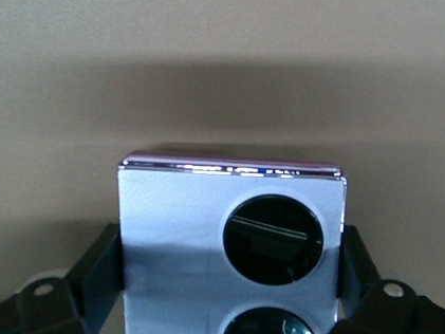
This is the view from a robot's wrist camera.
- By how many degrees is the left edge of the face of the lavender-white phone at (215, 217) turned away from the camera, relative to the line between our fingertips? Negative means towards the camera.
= 3
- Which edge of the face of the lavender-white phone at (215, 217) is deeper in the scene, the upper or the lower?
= the lower edge
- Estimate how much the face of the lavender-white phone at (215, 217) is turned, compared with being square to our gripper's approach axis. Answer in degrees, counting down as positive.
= 1
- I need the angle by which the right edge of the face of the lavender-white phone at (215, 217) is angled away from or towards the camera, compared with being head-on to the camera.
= 9 degrees towards the camera
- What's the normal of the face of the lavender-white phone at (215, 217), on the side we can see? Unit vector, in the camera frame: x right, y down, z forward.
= (-0.14, 0.29, -0.95)
